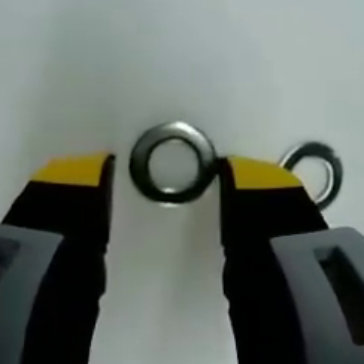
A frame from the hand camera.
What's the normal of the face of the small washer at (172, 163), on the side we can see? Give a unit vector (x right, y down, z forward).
(0.08, 0.17, -0.98)
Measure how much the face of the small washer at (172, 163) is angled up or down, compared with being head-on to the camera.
6 deg down
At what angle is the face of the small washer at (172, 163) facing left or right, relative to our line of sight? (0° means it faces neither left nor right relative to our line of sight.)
3 deg right
